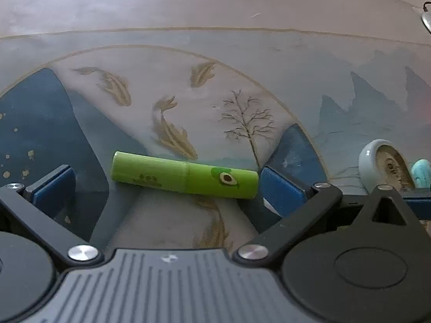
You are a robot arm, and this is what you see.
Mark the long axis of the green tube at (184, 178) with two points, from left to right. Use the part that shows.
(112, 165) and (257, 187)
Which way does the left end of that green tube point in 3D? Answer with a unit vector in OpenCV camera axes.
(-0.97, -0.15, -0.19)
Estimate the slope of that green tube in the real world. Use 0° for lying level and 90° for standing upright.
1 degree.
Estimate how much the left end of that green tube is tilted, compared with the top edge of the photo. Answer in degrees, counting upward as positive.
9
